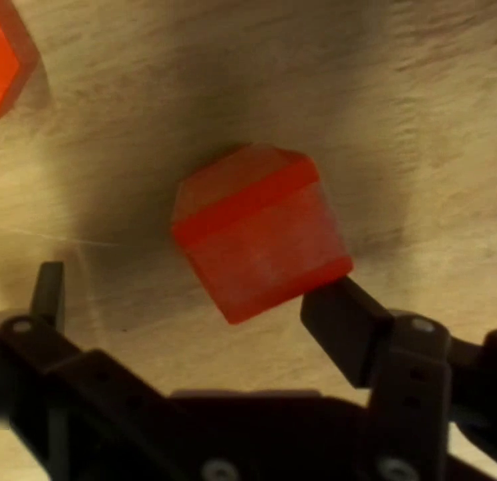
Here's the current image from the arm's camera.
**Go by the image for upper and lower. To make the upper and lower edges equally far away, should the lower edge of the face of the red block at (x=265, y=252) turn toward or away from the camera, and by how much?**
turn it toward the camera by 26°

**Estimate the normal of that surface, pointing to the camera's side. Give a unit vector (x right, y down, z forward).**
[0.23, 0.41, -0.89]

